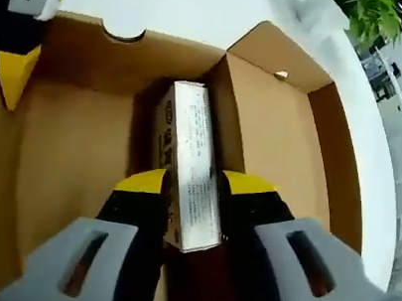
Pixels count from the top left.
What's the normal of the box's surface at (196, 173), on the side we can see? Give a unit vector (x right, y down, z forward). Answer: (0.45, -0.23, -0.87)
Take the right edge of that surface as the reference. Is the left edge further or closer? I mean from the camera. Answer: closer
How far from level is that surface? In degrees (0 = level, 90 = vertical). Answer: 3 deg
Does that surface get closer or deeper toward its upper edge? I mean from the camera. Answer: deeper
